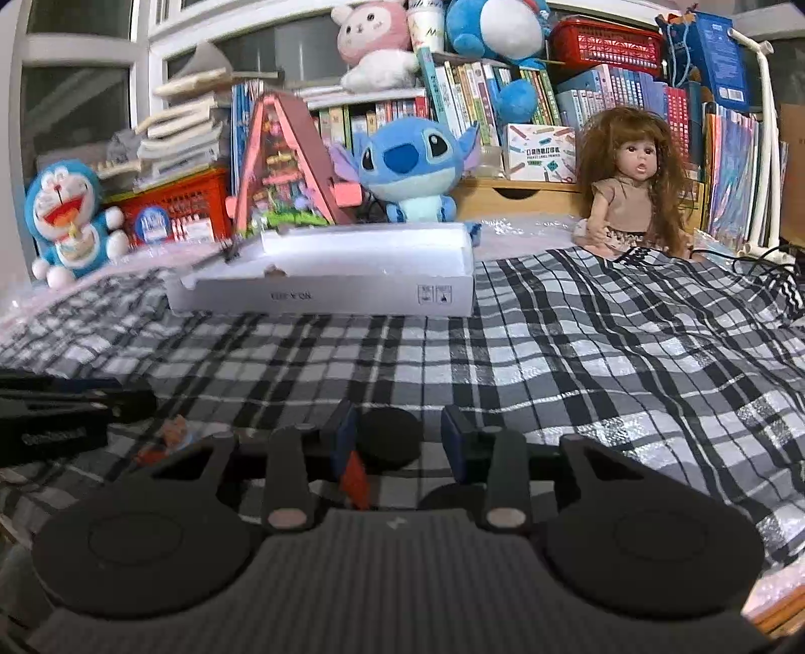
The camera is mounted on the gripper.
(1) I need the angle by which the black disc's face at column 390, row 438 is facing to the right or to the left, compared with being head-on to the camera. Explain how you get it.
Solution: Normal (right, down, forward): x=0.12, y=-0.60, z=-0.79
Result: To the right by 6°.
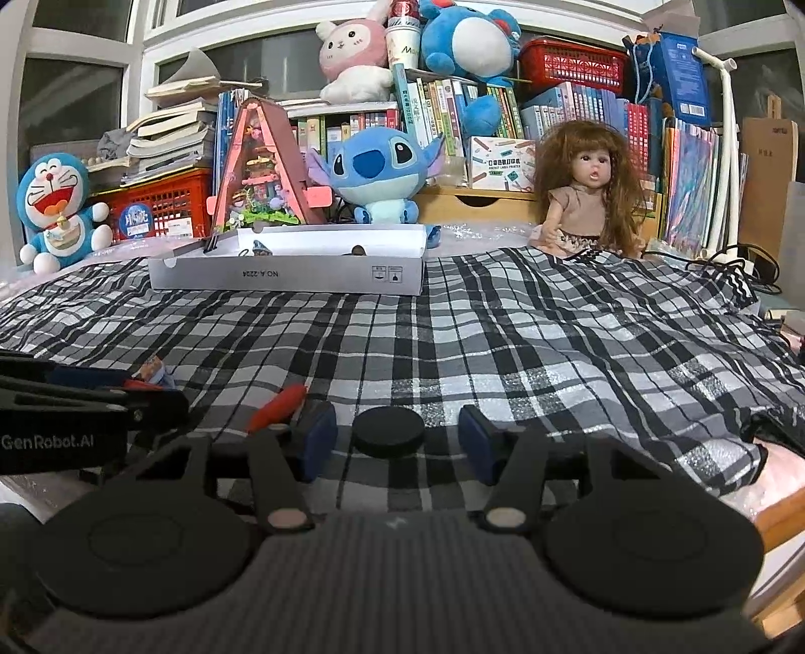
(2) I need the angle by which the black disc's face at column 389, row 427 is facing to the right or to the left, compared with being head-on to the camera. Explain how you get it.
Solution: Normal (right, down, forward): x=-0.02, y=-0.92, z=-0.38
Result: To the left by 3°.
